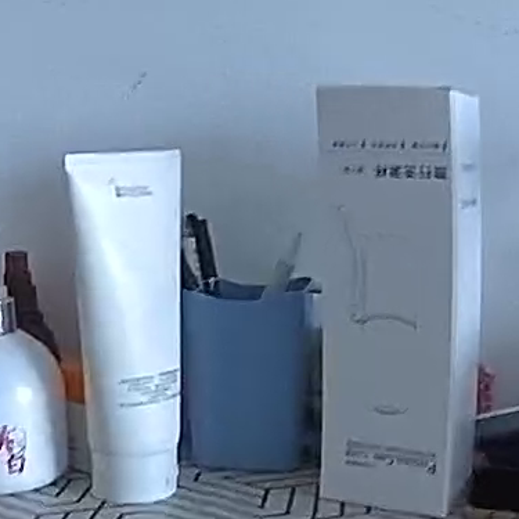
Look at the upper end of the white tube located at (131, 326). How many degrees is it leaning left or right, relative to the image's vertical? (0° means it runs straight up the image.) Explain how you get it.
Ends: upper (125, 150); lower (133, 503)
Result: 1 degree left
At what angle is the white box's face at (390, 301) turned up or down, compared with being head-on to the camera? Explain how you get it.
Normal (right, down, forward): [-0.41, 0.11, -0.91]
Result: 9 degrees down
